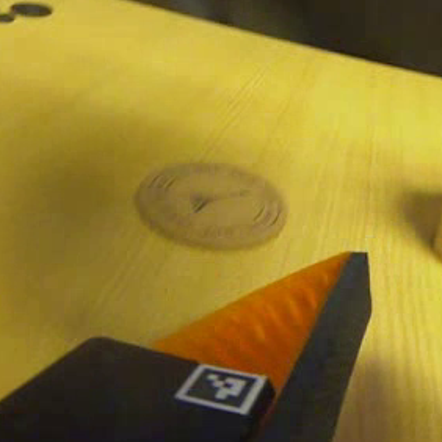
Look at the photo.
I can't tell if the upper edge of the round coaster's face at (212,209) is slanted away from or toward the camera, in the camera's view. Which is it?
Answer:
away
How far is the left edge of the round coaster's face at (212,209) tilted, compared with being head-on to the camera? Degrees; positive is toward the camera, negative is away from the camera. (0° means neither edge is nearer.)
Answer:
8
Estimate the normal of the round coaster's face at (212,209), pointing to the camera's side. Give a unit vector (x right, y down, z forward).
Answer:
x=0.09, y=-0.74, z=-0.67
